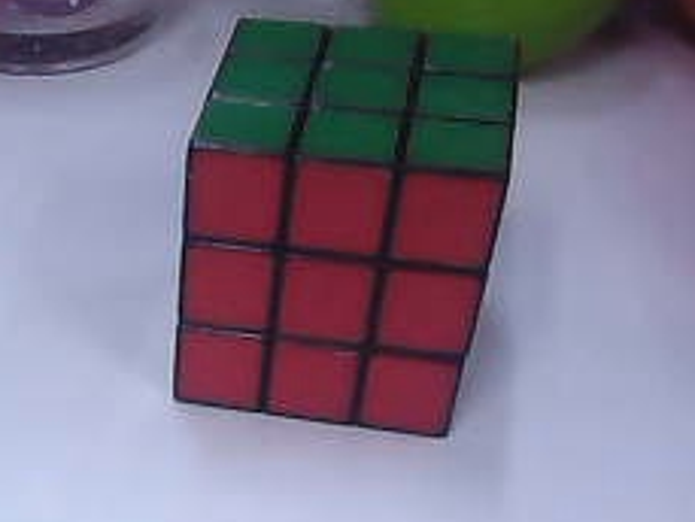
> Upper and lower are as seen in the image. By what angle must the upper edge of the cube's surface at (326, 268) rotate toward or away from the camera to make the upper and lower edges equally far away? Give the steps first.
Normal (right, down, forward): x=-0.09, y=0.49, z=-0.87
Result: turn it 30 deg away from the camera
